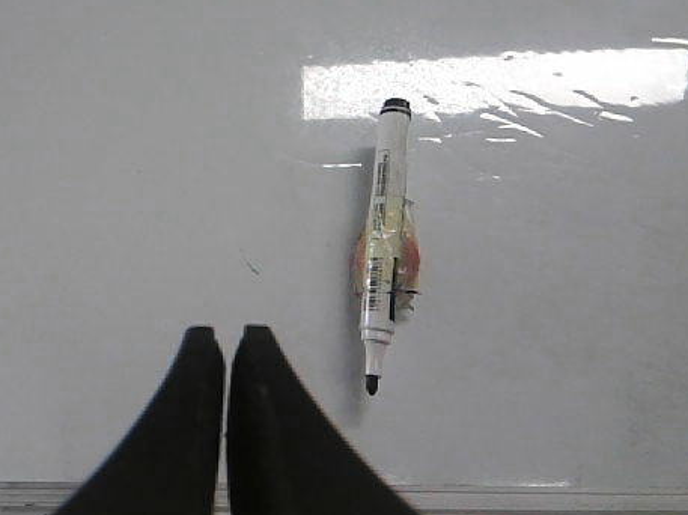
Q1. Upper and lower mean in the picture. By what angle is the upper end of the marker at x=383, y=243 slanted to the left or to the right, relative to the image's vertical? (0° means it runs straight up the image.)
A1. right by 4°

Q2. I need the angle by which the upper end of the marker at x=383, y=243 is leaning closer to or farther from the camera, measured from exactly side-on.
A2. farther by 17°

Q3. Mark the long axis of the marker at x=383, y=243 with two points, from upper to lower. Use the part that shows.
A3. x=394, y=98 and x=373, y=395

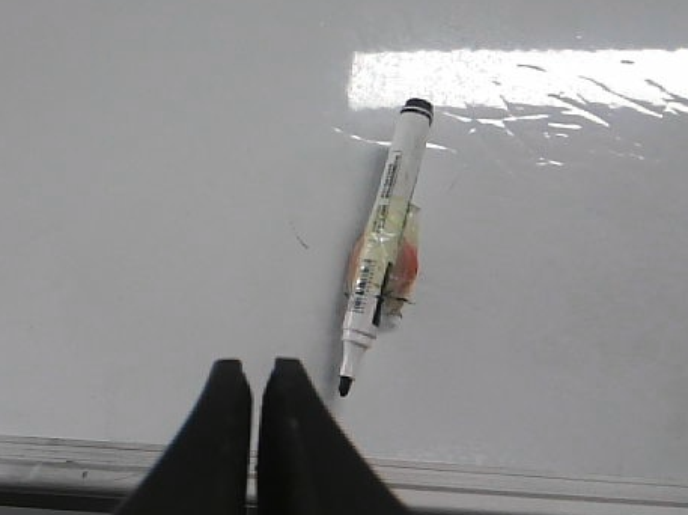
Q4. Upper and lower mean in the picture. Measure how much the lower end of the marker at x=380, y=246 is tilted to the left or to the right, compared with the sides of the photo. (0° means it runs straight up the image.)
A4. left by 15°

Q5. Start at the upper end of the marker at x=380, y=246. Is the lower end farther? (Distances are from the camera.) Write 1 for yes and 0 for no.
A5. 0

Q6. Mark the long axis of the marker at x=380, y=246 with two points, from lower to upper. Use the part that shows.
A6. x=340, y=395 and x=420, y=99

